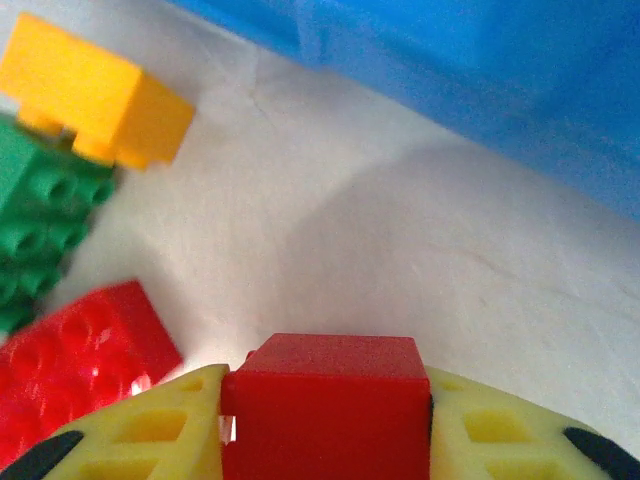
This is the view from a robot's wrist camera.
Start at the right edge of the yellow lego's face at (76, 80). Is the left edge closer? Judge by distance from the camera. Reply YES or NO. NO
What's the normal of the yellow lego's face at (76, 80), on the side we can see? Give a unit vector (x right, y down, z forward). x=-0.07, y=0.06, z=-1.00
